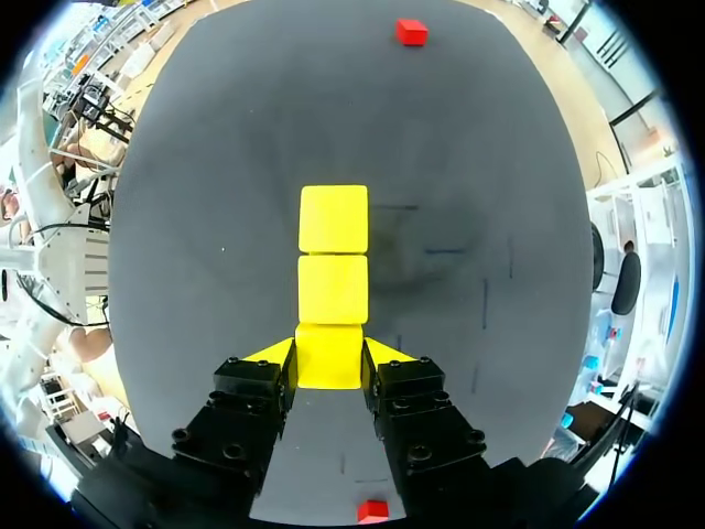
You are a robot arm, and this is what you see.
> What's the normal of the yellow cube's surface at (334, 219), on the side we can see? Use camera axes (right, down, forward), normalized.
(0.07, -0.03, -1.00)
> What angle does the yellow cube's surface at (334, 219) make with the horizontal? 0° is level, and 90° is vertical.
5°
